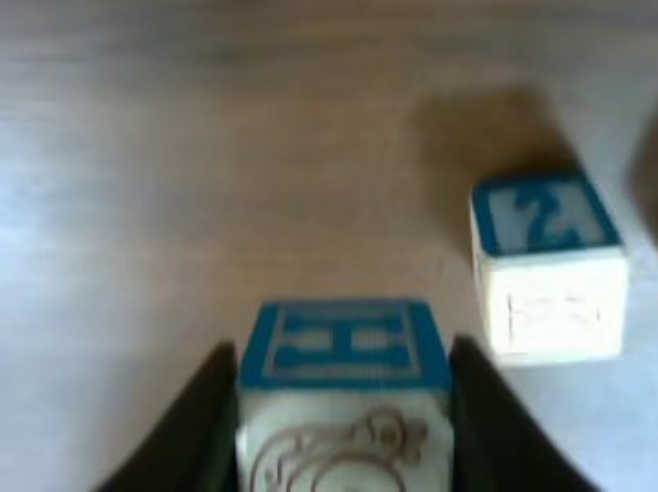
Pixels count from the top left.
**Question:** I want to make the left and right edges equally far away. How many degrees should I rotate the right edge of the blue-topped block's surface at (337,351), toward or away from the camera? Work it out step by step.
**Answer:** Normal (right, down, forward): x=-0.01, y=-0.92, z=-0.38
Result: turn it away from the camera by 1 degree

